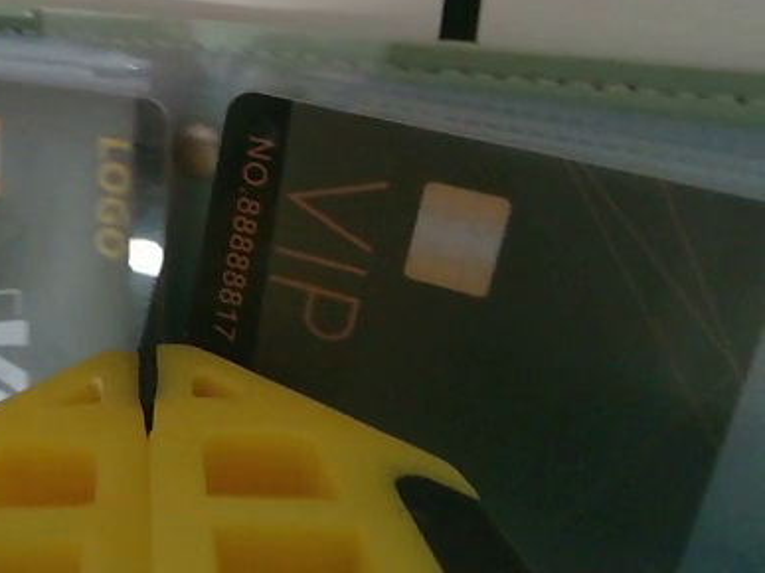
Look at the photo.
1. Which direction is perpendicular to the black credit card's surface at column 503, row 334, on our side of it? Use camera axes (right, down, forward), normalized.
(-0.07, 0.35, -0.93)
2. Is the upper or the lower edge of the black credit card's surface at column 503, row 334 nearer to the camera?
Upper
